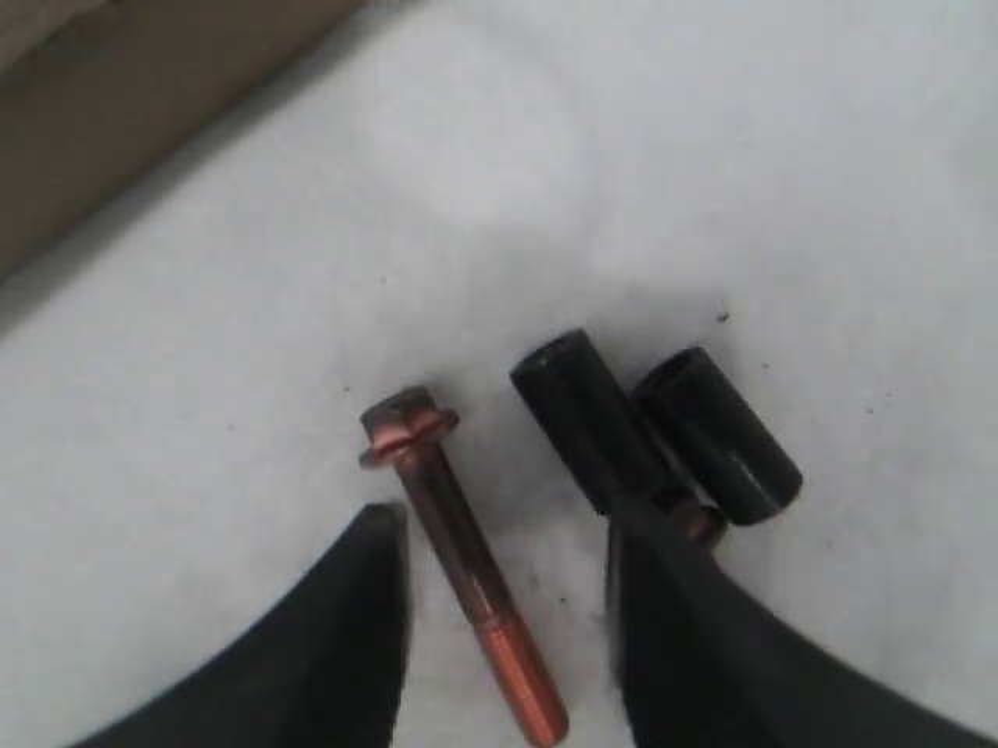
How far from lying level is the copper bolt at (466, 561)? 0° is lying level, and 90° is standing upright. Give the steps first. Ends: lower (553, 747); upper (388, 397)
Axis, upper to lower (right, down, forward): (0.41, 0.90, 0.12)
Up: (0.19, -0.03, -0.98)
Result: 3 degrees
